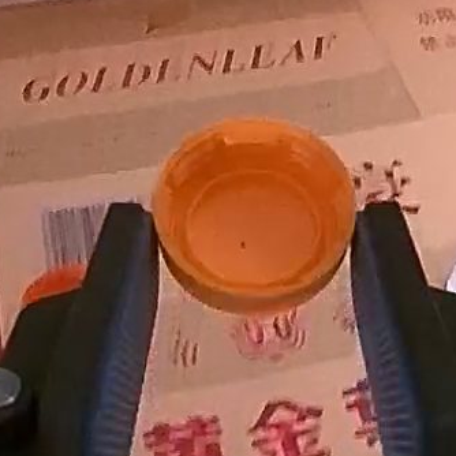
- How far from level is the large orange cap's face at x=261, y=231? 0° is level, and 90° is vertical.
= 21 deg
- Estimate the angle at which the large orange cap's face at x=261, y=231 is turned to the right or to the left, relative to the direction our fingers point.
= to the right by 3 deg
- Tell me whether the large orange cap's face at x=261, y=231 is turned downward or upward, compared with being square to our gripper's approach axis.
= upward
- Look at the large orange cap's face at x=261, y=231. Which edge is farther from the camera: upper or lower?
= the upper edge
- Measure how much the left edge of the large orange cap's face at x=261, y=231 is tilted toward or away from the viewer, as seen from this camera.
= toward the viewer by 3 deg
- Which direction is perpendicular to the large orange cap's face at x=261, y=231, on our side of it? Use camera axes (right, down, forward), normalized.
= [0.02, -0.20, -0.98]
